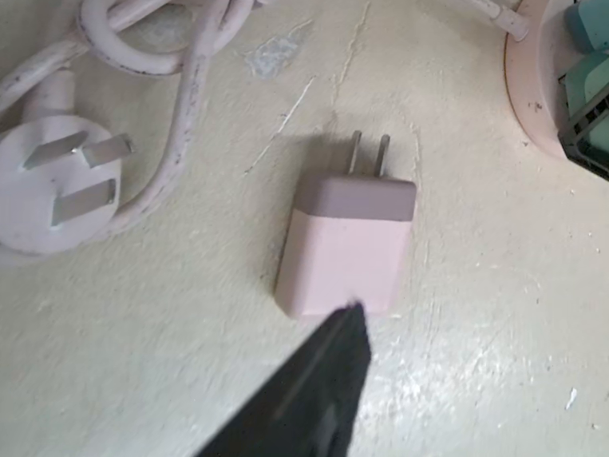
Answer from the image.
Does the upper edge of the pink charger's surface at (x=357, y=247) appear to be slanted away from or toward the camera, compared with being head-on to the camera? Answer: Toward the camera
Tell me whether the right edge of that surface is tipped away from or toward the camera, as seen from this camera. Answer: Away from the camera
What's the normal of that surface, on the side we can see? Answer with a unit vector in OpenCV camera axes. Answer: (0.28, 0.19, -0.94)
